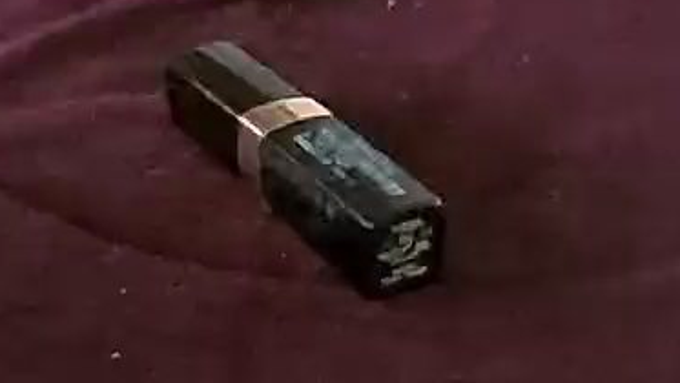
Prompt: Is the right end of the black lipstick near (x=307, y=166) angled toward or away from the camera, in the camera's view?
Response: toward

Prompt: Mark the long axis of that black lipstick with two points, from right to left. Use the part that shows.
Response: (x=432, y=281) and (x=174, y=58)

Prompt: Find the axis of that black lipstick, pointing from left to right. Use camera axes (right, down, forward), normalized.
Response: [0.55, 0.47, -0.69]

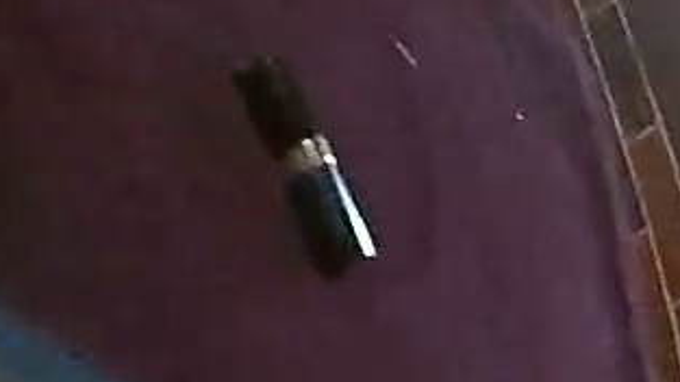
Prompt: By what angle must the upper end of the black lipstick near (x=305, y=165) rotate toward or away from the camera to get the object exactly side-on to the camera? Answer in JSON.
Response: {"turn": "toward", "degrees": 5}

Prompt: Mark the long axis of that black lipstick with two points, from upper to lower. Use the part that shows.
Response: (x=252, y=60) and (x=355, y=271)

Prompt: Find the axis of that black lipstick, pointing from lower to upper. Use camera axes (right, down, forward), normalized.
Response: [-0.48, -0.88, 0.06]

